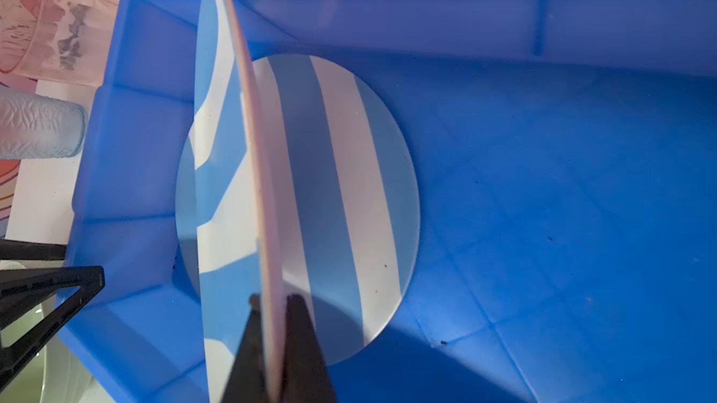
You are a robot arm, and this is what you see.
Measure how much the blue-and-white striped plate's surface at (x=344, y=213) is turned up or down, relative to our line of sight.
5° down
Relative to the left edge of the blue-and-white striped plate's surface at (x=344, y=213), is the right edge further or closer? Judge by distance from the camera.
closer
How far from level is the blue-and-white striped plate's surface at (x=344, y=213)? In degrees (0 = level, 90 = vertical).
1°
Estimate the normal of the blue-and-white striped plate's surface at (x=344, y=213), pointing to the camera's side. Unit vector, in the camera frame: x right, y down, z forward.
[-0.37, 0.06, -0.93]
